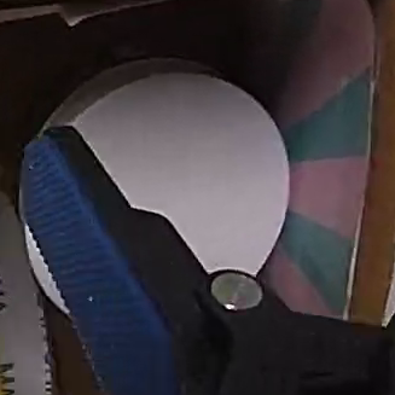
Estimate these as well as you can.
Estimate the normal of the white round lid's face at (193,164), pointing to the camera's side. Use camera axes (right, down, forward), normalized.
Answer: (0.29, 0.33, -0.90)
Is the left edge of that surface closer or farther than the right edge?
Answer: Closer
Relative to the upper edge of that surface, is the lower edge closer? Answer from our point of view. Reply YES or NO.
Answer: NO
